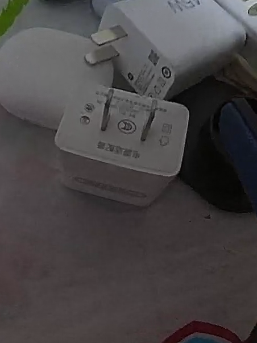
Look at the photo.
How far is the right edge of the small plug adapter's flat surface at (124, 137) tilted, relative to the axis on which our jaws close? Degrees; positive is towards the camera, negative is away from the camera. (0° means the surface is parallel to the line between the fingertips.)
-1
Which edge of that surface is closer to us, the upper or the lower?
The lower edge
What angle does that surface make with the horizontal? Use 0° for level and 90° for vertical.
8°
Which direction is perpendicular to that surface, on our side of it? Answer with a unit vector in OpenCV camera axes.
x=0.11, y=-0.17, z=-0.98
